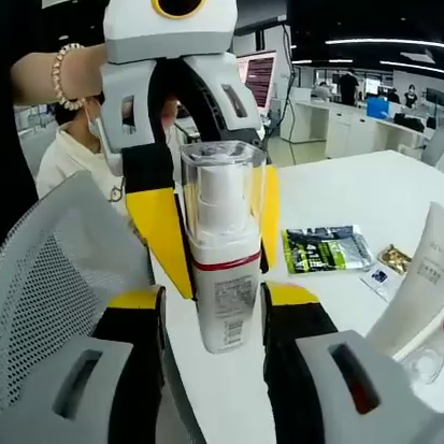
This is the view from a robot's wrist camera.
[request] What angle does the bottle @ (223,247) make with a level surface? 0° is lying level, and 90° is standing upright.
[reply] 81 deg.
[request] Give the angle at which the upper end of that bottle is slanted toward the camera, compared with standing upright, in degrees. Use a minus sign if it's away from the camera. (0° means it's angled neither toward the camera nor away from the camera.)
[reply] -9
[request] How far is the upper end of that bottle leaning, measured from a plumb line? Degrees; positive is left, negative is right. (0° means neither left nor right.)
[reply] 0
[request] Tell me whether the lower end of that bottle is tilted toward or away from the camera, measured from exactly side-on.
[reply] Away.
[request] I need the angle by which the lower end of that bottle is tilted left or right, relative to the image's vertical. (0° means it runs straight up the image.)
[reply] 2 deg right.
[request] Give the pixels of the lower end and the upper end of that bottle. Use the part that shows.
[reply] (225,351) and (219,141)
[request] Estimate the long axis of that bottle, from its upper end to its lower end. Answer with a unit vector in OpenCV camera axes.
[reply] [0.03, 0.90, 0.43]
